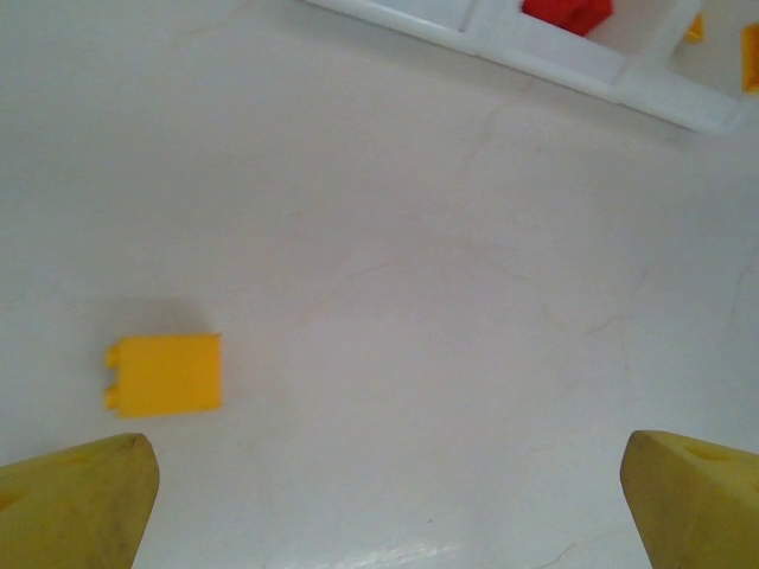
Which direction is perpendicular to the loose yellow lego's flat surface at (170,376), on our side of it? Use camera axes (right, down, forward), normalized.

[0.40, -0.14, -0.90]

